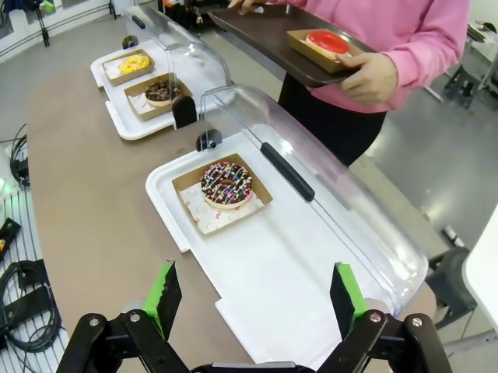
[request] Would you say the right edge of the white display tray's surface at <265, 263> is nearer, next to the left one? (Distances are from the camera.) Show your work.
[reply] Normal (right, down, forward): (0.09, -0.58, -0.81)
Result: no
